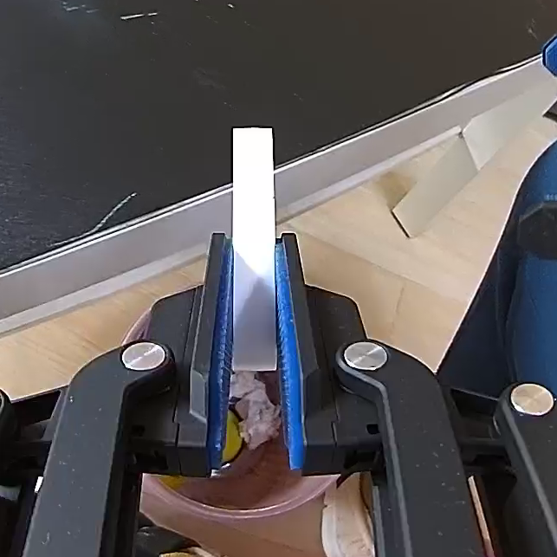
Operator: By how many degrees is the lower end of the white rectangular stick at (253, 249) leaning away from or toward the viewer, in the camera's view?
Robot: toward by 8°
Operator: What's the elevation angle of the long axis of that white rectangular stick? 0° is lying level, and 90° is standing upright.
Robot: 15°
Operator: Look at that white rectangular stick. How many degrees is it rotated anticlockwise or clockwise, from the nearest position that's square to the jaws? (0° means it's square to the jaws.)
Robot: anticlockwise by 1°
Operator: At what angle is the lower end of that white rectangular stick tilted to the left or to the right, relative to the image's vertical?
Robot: right by 1°
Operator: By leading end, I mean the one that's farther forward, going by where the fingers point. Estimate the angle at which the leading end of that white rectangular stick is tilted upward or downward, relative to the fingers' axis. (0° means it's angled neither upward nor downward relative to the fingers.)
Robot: up by 54°
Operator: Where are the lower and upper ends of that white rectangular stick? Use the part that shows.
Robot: (255, 370) and (252, 128)
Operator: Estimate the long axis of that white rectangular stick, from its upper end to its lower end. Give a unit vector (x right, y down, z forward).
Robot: [0.02, 1.00, -0.07]
